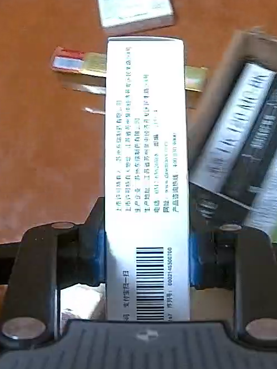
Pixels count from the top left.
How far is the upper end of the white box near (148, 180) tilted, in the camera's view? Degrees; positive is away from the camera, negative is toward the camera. -2
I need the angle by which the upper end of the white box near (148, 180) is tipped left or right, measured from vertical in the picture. 2 degrees left.
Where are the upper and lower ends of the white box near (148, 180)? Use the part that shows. (143, 37) and (153, 322)
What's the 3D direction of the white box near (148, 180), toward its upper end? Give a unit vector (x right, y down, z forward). [-0.03, -1.00, -0.04]
